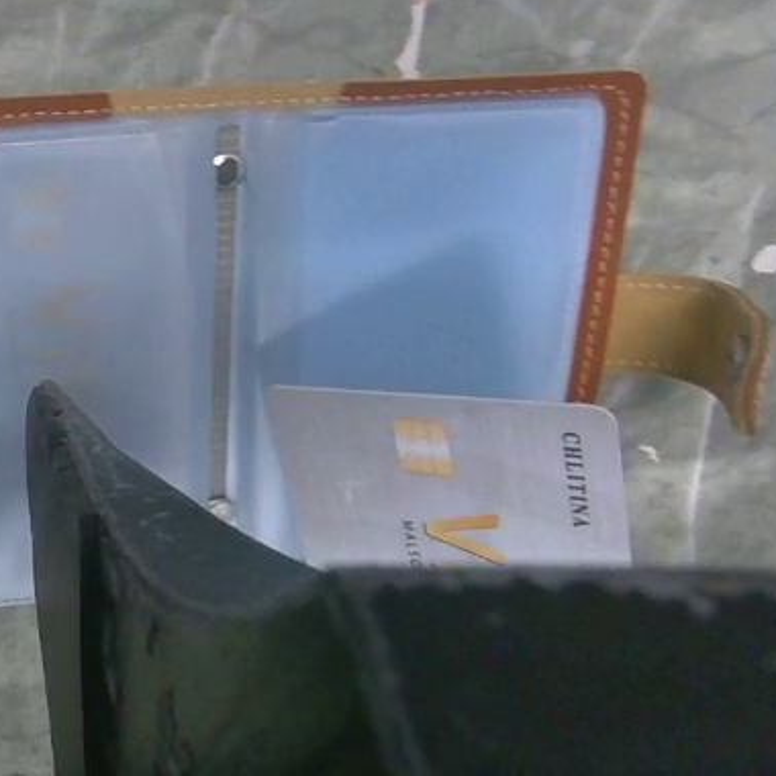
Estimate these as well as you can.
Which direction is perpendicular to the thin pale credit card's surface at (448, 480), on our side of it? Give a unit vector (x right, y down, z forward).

[-0.24, 0.37, -0.90]

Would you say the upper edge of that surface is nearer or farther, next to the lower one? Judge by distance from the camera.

Nearer

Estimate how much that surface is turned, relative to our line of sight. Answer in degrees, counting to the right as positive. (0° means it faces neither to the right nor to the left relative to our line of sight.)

-13

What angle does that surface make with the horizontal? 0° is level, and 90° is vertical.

41°

